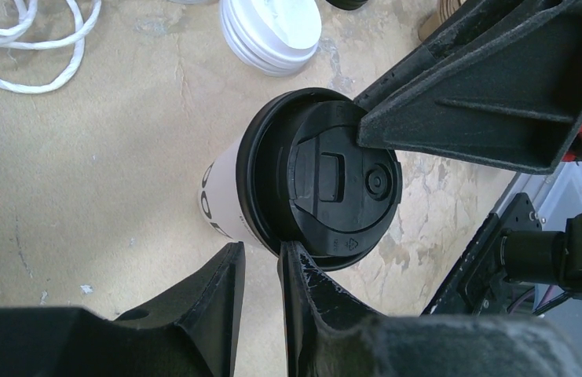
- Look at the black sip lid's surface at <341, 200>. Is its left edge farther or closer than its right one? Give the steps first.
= Normal (right, down, forward): [0.53, -0.06, -0.85]
Result: closer
